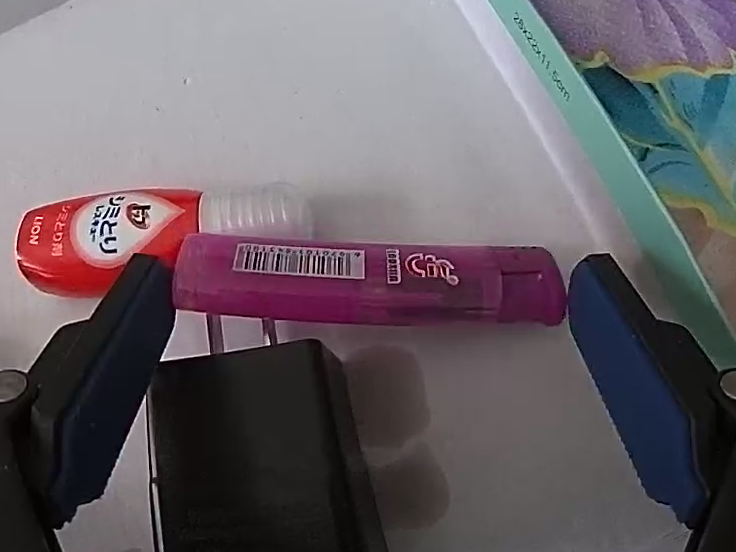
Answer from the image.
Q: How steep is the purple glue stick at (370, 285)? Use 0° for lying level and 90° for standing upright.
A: 13 deg
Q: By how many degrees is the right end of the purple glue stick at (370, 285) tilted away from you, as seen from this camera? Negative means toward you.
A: 5
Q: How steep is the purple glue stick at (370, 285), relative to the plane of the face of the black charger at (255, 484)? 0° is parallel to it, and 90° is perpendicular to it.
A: 12 deg
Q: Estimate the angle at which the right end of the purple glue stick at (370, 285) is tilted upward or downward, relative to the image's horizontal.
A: 1 deg down
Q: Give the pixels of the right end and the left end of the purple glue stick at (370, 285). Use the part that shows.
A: (567, 282) and (173, 275)
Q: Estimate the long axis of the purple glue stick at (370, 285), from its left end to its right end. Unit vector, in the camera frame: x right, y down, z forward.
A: [1.00, 0.02, 0.08]
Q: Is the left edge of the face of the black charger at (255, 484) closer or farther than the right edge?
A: Farther
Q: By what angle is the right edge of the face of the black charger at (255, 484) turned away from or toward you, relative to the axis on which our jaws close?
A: 8 deg toward
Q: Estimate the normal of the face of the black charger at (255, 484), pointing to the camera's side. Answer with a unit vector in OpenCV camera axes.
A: [-0.14, -0.33, -0.93]
